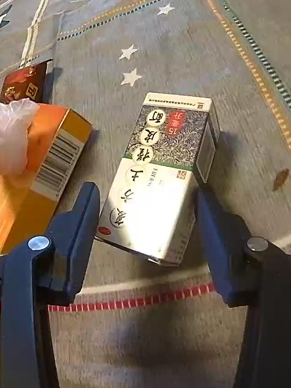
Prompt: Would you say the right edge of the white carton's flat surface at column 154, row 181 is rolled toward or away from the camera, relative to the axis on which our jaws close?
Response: Toward

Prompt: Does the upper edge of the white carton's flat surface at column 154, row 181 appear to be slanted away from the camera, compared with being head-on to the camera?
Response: Yes

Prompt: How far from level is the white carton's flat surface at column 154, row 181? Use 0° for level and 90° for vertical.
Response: 1 degree

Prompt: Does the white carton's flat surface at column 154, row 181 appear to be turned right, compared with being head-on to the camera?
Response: No

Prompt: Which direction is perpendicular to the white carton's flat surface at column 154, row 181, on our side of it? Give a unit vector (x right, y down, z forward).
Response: [-0.35, -0.30, -0.89]

